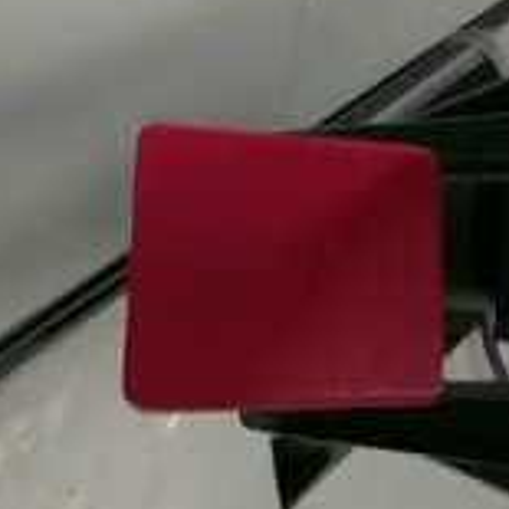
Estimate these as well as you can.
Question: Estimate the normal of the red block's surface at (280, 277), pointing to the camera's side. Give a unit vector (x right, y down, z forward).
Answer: x=0.55, y=-0.04, z=-0.84

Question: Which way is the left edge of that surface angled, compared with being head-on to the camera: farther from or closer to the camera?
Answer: Closer

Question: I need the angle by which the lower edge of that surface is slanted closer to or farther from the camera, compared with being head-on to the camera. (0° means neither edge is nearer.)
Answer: Closer by 2 degrees

